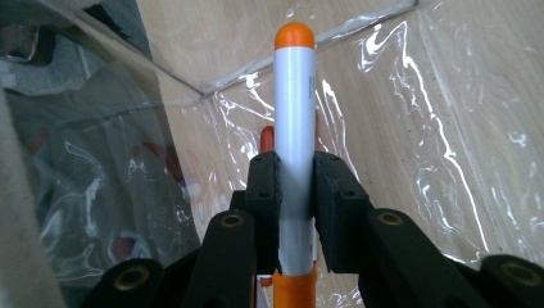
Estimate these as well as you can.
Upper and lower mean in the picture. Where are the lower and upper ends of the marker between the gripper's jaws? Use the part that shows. [297, 306] and [294, 23]
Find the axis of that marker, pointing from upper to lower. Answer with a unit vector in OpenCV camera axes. (0.01, 1.00, 0.00)
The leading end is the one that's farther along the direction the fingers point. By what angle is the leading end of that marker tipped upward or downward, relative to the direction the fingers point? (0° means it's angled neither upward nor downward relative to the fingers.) Upward by 72°
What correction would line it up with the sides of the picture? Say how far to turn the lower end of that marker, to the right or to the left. Turn it to the left by 1°
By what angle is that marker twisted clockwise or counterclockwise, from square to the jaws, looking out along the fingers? Counterclockwise by 1°
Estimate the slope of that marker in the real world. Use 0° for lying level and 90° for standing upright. 1°
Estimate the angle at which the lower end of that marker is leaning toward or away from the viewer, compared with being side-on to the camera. Away from the viewer by 2°
